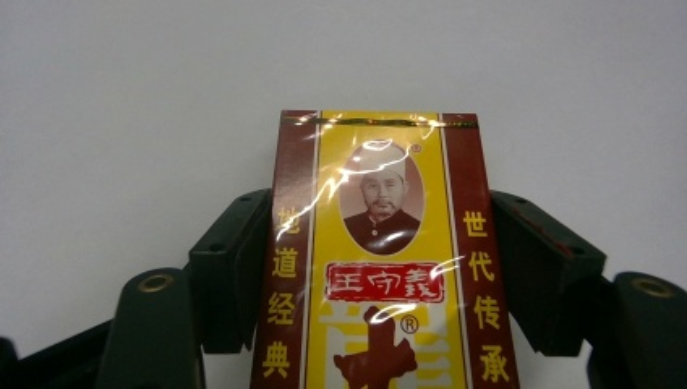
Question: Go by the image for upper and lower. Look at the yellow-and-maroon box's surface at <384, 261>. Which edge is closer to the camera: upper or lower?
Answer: the lower edge

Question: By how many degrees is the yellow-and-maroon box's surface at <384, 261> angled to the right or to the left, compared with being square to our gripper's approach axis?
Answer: 1° to the right

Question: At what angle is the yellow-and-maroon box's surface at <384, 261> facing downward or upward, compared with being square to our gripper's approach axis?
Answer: 42° upward

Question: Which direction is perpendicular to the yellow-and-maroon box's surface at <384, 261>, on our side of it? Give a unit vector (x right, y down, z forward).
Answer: x=0.02, y=-0.41, z=-0.91

